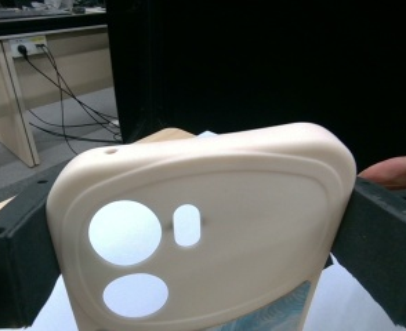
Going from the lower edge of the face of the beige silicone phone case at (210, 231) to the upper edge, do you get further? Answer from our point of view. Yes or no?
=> no
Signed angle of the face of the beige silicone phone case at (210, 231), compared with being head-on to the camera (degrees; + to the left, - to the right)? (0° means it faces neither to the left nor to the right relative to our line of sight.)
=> -15
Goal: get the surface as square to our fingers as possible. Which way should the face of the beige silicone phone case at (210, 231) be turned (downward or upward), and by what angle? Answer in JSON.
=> {"turn": "up", "degrees": 5}
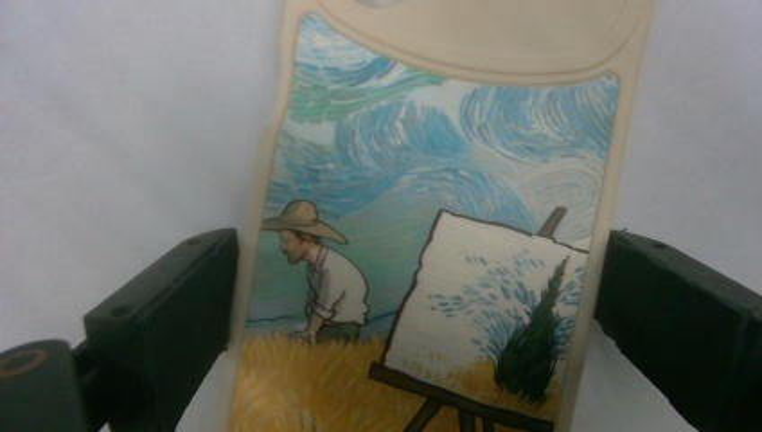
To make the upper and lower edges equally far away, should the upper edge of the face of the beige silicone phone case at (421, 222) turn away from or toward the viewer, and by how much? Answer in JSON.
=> {"turn": "none", "degrees": 0}
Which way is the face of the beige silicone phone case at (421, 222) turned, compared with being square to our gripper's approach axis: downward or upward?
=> up
